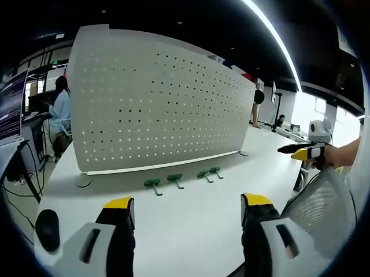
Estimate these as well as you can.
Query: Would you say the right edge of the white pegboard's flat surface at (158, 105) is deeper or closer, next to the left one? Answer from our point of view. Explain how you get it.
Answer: Normal (right, down, forward): x=0.50, y=0.35, z=-0.79
Result: Deeper
